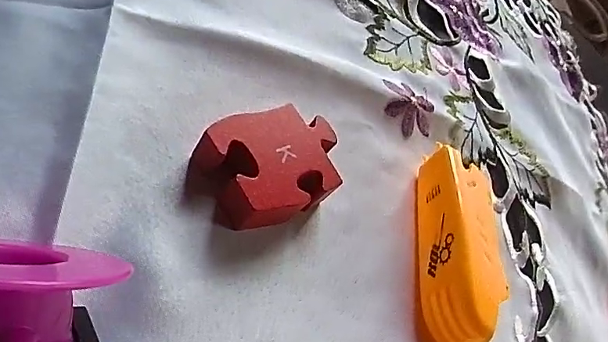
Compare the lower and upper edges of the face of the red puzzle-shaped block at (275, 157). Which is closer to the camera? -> lower
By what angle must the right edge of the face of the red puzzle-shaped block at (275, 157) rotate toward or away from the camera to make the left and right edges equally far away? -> turn it toward the camera by 30 deg
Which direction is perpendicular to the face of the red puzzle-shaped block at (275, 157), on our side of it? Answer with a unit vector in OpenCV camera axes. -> (0.49, -0.45, -0.75)
